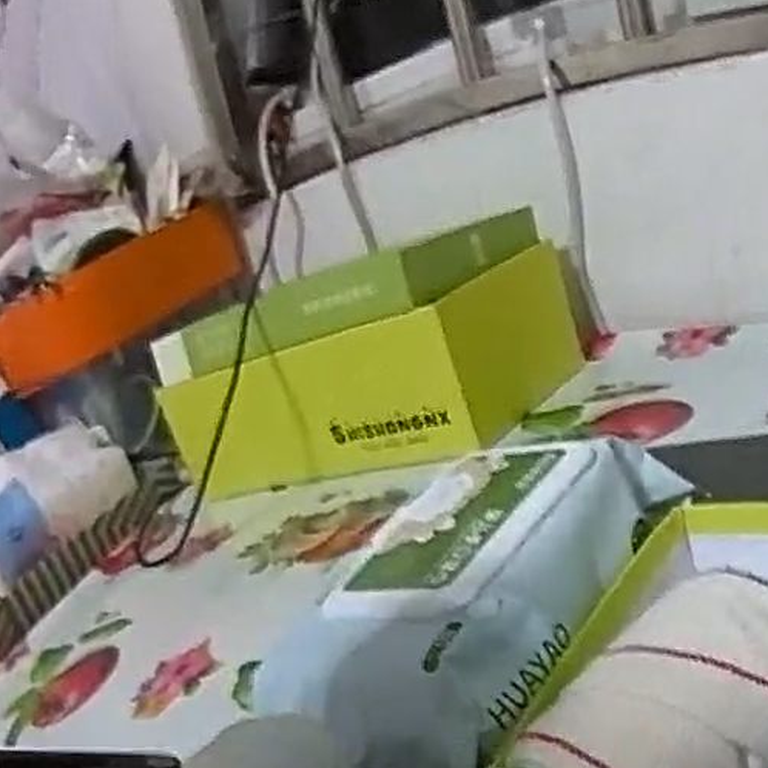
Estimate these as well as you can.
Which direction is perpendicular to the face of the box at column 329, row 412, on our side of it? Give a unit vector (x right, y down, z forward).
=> x=-0.54, y=0.41, z=-0.73
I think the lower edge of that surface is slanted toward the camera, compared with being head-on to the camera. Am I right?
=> No.
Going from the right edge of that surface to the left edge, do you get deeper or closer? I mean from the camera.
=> Deeper.
